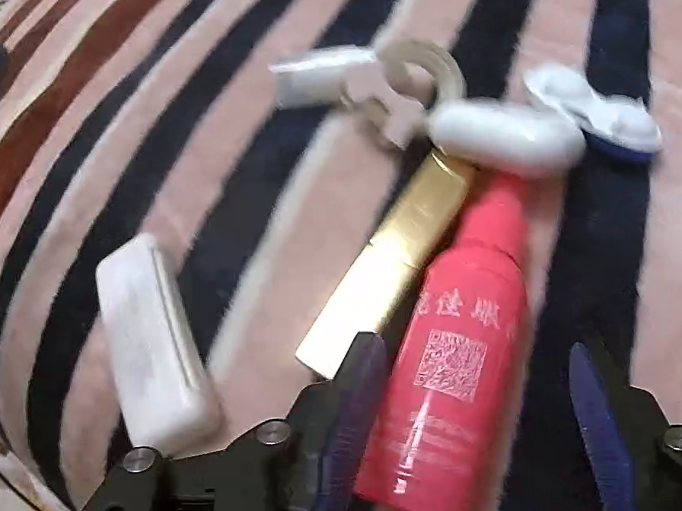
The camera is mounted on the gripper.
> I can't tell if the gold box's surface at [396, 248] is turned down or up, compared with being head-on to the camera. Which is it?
Up
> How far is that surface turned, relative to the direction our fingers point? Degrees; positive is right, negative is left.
2
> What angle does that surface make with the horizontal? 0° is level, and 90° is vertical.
3°
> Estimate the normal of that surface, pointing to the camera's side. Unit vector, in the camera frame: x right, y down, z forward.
(-0.22, -0.42, -0.88)
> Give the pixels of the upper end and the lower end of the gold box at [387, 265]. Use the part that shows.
[465, 162] and [310, 369]
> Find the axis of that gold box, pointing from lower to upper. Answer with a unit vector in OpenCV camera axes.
(0.61, -0.77, 0.20)
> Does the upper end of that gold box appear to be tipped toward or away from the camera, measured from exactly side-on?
Away
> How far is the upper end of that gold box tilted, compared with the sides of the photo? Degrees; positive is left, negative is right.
-37
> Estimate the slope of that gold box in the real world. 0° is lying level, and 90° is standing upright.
0°
